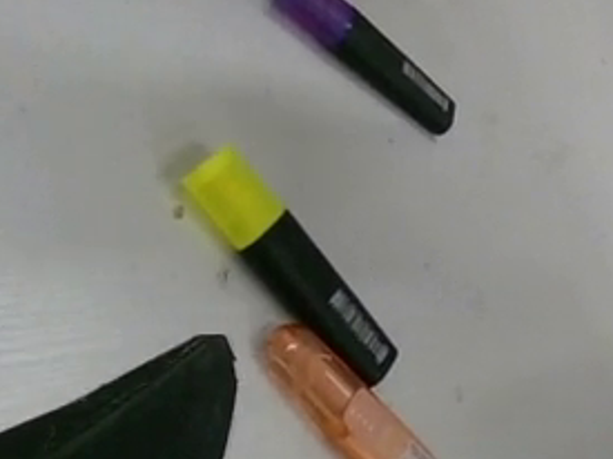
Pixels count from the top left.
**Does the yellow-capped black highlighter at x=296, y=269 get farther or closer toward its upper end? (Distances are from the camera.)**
Closer

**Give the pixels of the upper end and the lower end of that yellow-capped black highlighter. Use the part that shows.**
x=202, y=161 and x=387, y=373

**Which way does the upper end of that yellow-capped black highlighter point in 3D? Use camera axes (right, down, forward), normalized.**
x=-0.63, y=-0.76, z=-0.18

